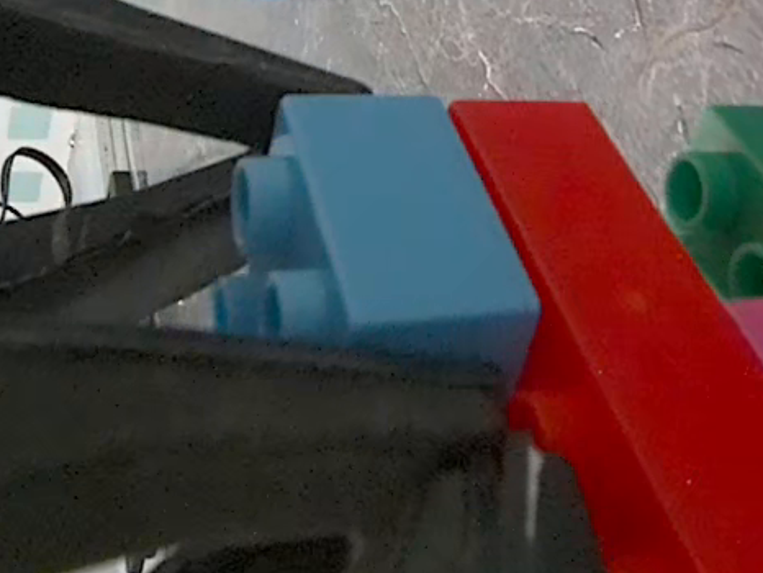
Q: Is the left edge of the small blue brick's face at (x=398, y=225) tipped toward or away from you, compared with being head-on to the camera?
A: toward me
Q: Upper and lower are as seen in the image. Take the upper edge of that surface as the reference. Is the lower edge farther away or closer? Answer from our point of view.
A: closer
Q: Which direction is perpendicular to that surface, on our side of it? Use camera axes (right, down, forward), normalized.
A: (0.13, -0.69, -0.71)
